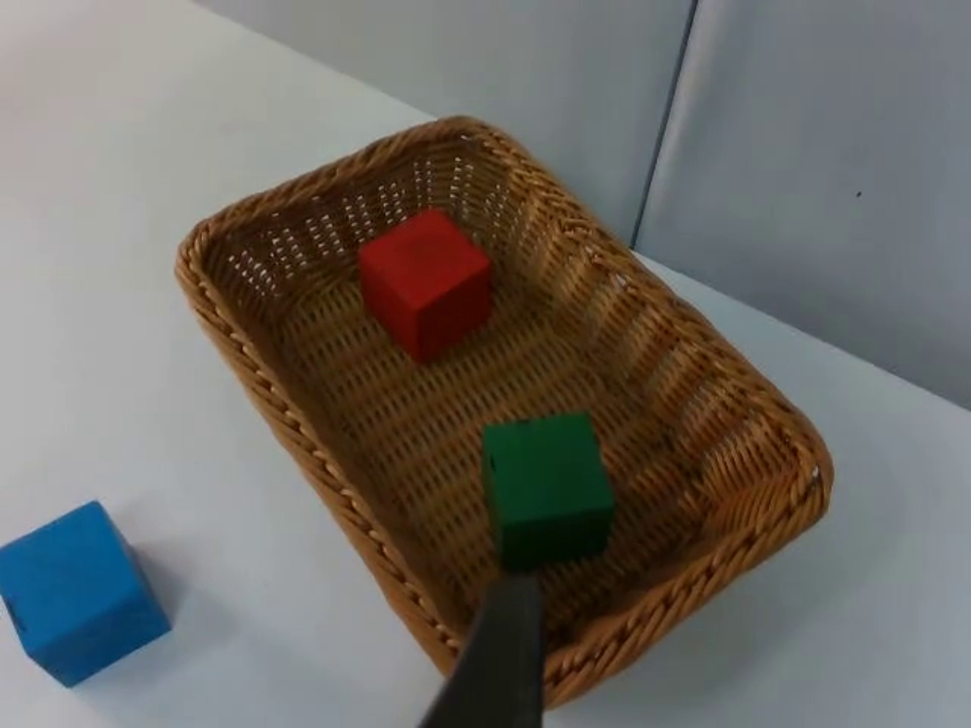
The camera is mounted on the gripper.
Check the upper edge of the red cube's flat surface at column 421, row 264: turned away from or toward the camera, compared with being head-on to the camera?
Away

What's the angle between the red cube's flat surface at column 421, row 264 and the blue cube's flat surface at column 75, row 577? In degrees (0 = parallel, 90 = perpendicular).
1°

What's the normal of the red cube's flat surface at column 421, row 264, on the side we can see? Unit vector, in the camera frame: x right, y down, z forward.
x=0.05, y=-0.54, z=-0.84

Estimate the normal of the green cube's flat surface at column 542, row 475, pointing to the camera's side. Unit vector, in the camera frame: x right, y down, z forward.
x=0.04, y=-0.58, z=-0.81

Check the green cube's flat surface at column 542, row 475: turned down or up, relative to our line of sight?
Up

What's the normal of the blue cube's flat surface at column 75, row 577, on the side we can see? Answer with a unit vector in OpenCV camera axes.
x=0.05, y=-0.56, z=-0.83

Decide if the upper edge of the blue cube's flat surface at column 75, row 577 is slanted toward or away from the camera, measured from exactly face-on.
Away

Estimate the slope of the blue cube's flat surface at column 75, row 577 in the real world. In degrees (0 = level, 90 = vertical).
1°

